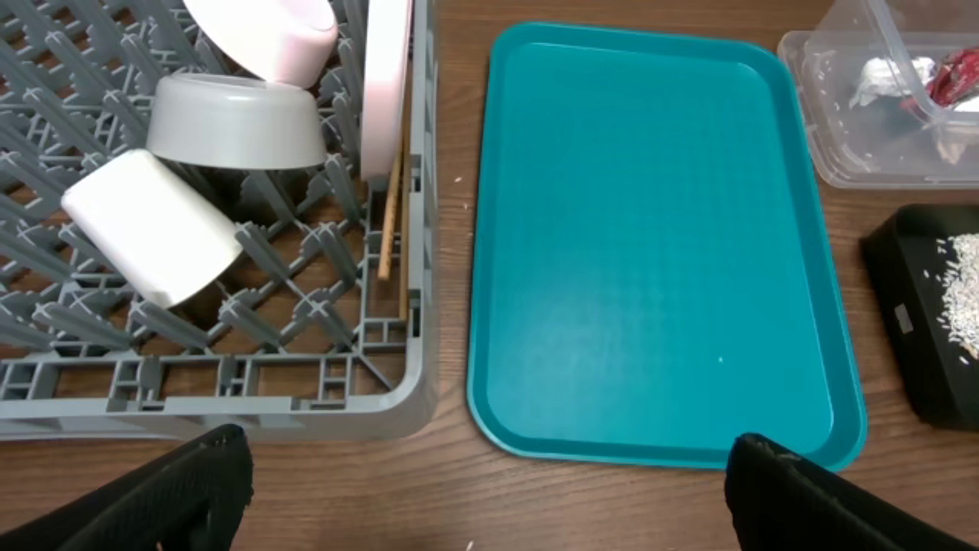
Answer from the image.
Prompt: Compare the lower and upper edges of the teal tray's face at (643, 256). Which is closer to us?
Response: lower

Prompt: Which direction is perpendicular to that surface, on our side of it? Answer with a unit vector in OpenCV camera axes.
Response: x=0.07, y=-0.37, z=-0.93

